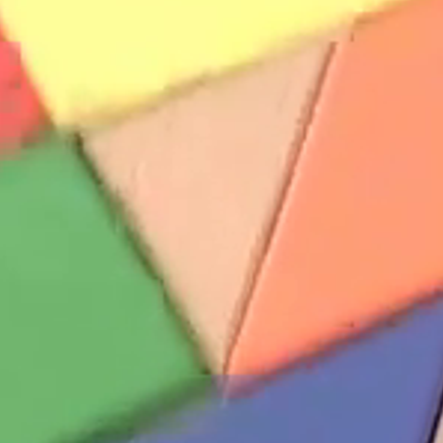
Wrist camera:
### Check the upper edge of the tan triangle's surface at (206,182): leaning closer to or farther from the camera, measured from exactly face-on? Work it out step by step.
Normal (right, down, forward): [-0.06, -0.44, -0.89]
Result: Farther.

